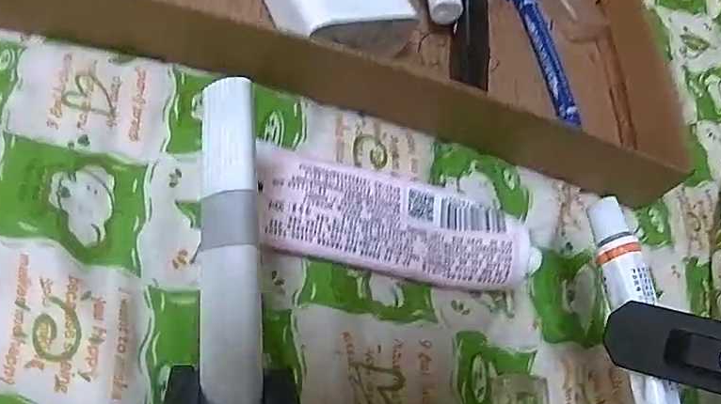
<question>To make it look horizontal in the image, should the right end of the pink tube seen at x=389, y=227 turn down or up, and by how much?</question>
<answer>Turn it 13 degrees up</answer>
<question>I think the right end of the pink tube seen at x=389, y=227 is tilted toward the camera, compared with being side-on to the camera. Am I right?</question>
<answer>No</answer>
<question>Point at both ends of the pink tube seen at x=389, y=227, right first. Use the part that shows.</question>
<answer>x=530, y=262 and x=247, y=195</answer>
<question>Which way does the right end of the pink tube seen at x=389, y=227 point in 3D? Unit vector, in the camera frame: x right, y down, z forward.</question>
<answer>(0.95, 0.22, 0.24)</answer>
